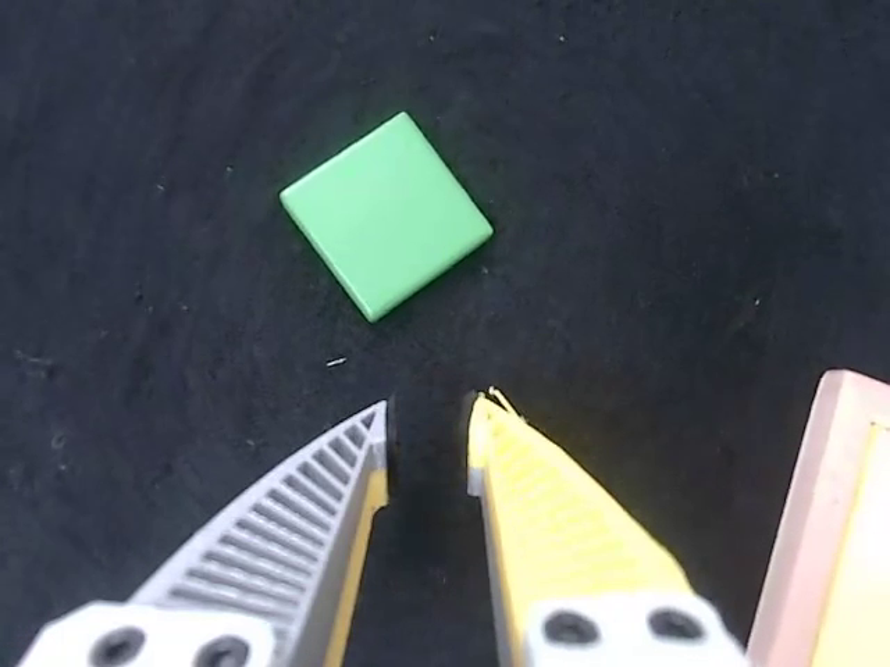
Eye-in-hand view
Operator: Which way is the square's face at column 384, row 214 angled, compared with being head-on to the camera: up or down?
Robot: Up
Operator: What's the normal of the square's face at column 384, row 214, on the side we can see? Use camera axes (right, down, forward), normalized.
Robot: x=0.13, y=-0.08, z=-0.99
